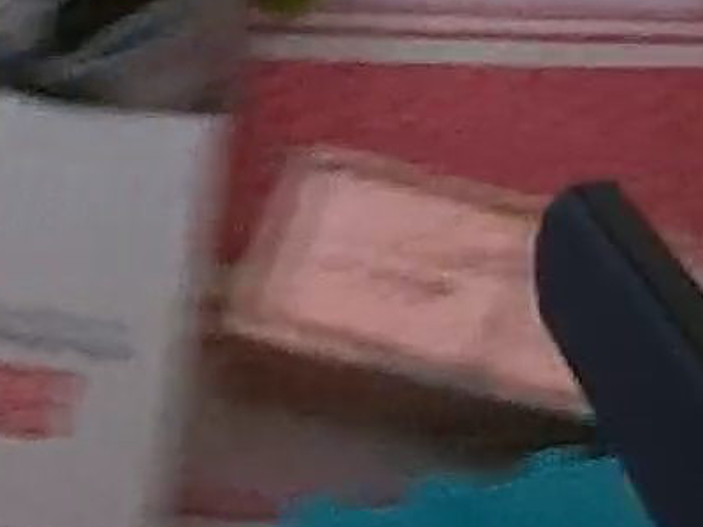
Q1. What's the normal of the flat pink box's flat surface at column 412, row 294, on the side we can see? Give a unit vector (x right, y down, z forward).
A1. [0.14, -0.57, -0.81]

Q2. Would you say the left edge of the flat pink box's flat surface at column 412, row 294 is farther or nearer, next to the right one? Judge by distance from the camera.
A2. nearer

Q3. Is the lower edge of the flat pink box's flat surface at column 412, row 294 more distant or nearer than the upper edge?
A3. nearer

